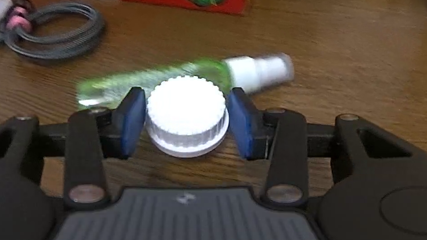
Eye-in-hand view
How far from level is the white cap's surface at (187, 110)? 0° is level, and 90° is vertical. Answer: 5°
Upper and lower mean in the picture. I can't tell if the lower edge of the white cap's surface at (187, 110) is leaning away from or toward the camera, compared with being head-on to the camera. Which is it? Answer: Toward the camera
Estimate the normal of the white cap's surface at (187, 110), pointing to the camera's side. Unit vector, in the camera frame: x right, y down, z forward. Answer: (0.03, -0.61, -0.79)
